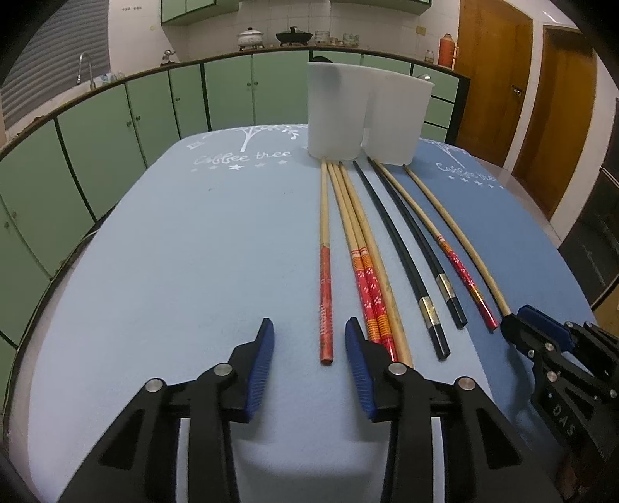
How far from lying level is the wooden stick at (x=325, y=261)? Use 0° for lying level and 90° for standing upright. 1 deg
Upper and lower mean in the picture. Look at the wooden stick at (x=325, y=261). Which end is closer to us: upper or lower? lower
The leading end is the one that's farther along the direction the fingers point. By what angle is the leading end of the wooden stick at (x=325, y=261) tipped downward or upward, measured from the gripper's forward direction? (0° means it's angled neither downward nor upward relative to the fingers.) 33 deg up
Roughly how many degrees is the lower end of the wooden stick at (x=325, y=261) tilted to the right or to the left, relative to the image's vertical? 1 deg right
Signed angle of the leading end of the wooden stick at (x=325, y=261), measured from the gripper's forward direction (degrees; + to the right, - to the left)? 3
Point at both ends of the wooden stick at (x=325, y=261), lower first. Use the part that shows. (x=326, y=365) and (x=322, y=158)
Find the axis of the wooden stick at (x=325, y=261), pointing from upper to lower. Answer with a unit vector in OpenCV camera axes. x=-0.03, y=0.71, z=-0.71
